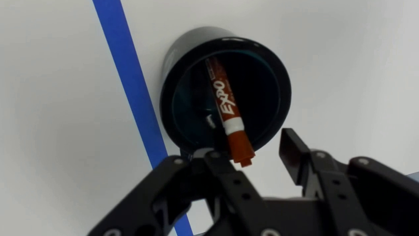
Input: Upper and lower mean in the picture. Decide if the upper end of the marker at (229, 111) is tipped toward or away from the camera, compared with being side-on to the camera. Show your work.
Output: Ends: upper (212, 56); lower (246, 166)
Axis, lower to upper (right, down, forward): x=-0.27, y=-0.93, z=0.26
Result: Away.
